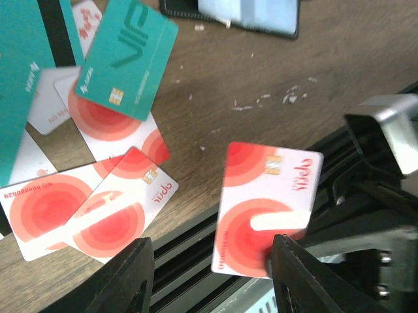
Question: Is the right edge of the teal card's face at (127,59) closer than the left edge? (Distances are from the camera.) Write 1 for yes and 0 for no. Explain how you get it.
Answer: Normal (right, down, forward): (0.52, 0.08, -0.85)
Result: 0

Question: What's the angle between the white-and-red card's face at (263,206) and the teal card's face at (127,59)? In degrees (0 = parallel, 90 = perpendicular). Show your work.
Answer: Normal (right, down, forward): (-0.02, 0.19, -0.98)
Other normal: (0.52, 0.08, -0.85)
Result: 33 degrees

